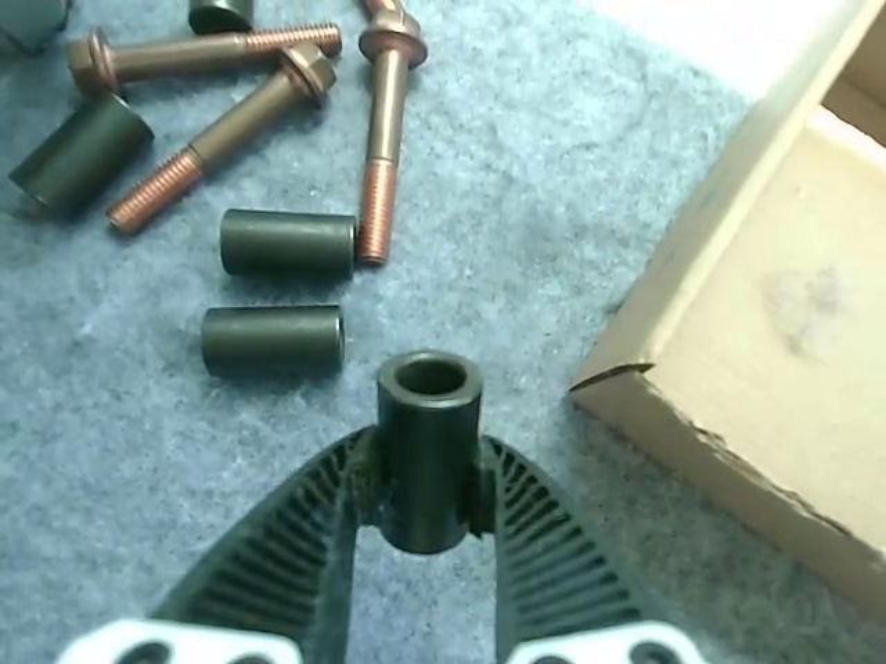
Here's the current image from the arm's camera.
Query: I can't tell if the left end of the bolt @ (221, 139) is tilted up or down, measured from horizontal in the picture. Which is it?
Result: down
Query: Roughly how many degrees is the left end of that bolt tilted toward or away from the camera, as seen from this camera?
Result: 5° toward
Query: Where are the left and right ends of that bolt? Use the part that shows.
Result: (113, 225) and (325, 57)
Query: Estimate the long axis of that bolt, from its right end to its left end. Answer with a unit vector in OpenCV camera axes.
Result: x=-0.73, y=0.67, z=-0.14
